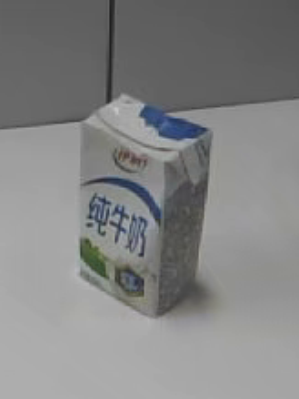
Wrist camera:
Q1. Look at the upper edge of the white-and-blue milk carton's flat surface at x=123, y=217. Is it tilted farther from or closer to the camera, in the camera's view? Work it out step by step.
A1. Normal (right, down, forward): x=-0.65, y=0.33, z=-0.69
Result: closer to the camera

